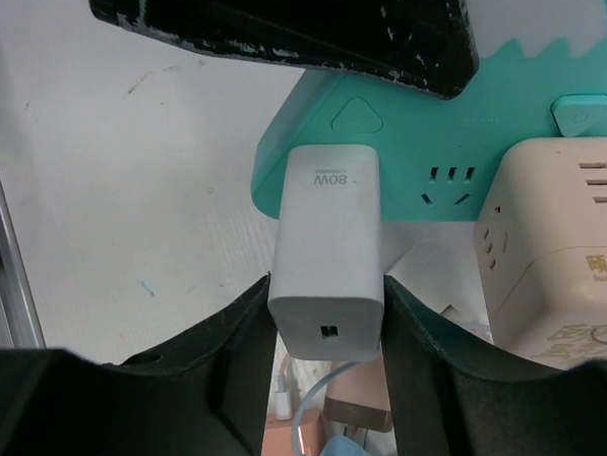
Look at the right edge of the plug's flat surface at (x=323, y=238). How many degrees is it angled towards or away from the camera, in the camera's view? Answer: towards by 5 degrees
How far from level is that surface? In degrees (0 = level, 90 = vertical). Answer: 22 degrees
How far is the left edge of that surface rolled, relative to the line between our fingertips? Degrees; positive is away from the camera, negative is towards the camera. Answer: 3
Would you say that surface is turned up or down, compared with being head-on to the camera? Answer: up
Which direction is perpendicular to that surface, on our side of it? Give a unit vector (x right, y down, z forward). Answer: x=-0.12, y=-0.47, z=-0.88
